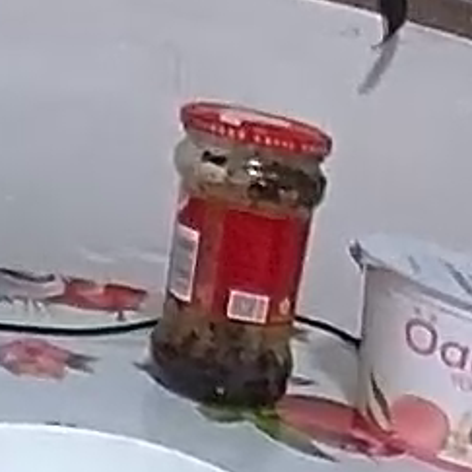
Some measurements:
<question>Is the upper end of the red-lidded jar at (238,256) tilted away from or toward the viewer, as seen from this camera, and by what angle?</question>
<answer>13° toward</answer>
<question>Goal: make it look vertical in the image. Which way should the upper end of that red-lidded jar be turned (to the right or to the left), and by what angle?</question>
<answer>turn it 9° left</answer>
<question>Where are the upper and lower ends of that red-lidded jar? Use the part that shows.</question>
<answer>(259,110) and (213,403)</answer>
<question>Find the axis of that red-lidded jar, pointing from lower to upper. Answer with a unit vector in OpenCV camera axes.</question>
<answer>x=0.18, y=-0.96, z=-0.20</answer>
